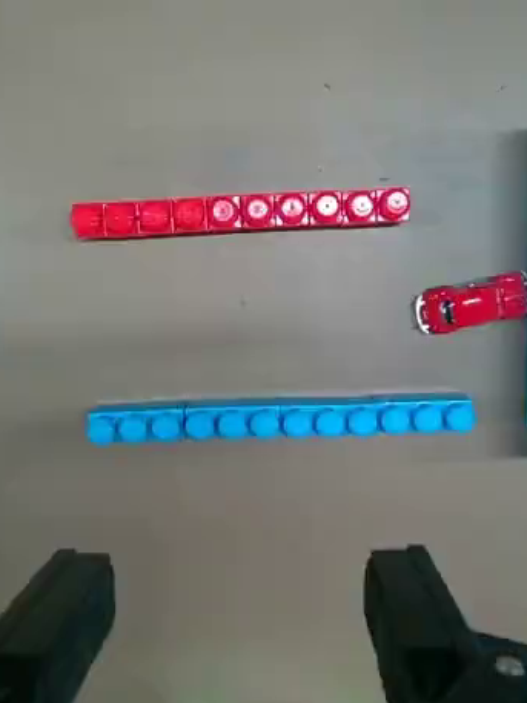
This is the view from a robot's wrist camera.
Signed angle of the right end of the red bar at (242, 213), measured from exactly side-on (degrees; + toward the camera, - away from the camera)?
3
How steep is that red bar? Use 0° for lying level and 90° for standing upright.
1°
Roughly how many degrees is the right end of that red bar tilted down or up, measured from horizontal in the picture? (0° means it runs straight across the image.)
up by 2°
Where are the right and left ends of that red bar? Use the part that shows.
(409, 207) and (71, 221)
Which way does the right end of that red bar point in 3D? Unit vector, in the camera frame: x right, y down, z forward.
[1.00, -0.04, -0.02]
